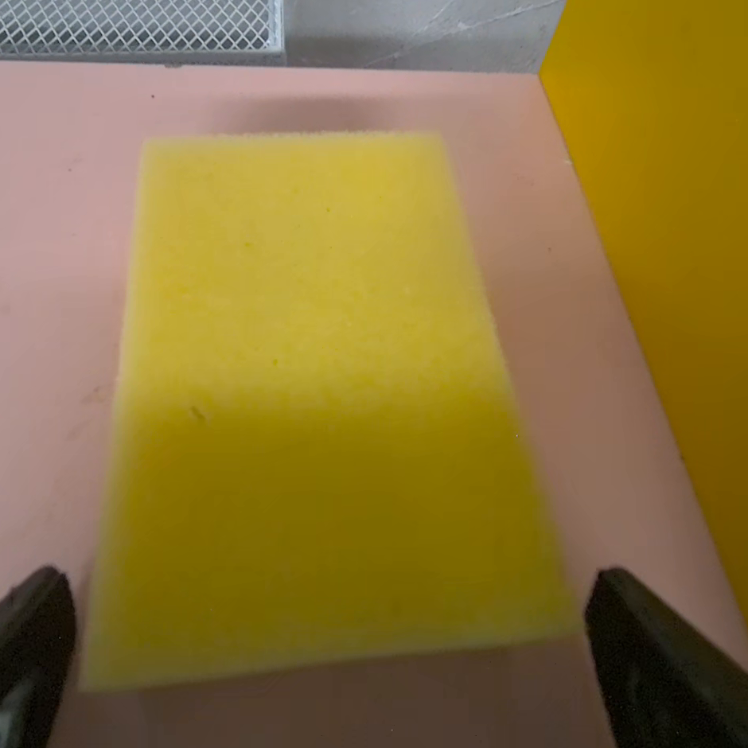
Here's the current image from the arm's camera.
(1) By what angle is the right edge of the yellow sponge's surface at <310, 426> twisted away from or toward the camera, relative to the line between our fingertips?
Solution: Away by 2°.
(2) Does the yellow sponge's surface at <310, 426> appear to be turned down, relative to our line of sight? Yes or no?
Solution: No.
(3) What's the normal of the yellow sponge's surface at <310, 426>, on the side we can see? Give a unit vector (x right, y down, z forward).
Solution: x=0.12, y=-0.40, z=-0.91
